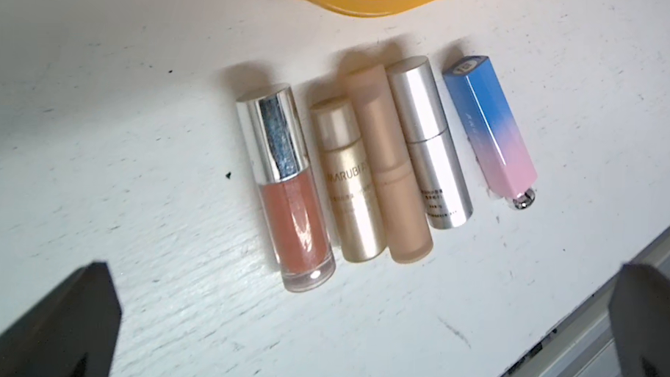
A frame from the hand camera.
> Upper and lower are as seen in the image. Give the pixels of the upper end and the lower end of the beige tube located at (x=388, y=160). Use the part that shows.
(x=363, y=69) and (x=416, y=260)
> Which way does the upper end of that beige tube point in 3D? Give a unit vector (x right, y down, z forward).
[-0.29, -0.91, -0.31]
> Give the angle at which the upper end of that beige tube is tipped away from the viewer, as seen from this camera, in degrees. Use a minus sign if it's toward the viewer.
-17
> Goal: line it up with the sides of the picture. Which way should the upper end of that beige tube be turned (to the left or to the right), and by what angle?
Turn it right by 15 degrees.
